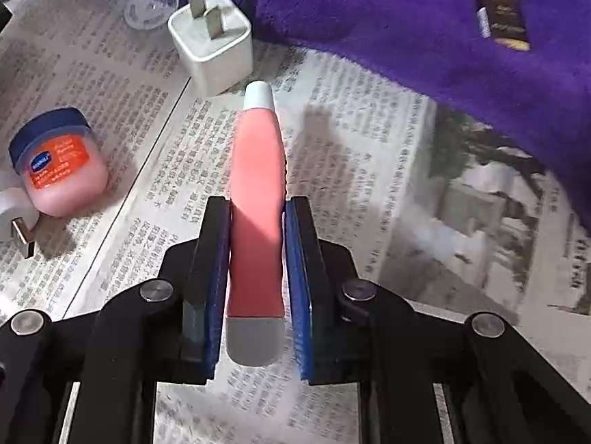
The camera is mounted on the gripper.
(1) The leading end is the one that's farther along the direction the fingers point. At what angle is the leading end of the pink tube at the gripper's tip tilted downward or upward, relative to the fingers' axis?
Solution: up by 41°
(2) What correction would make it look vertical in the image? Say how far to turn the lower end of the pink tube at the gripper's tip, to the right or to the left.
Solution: 0°
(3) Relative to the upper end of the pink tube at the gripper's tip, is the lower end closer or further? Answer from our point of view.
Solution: closer
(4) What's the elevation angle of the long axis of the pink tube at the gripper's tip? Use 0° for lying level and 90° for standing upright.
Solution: 4°
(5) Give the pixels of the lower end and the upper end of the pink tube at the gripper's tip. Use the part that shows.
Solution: (255, 367) and (257, 81)
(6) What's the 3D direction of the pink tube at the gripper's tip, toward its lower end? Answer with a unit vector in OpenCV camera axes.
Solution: [0.03, 0.95, -0.30]
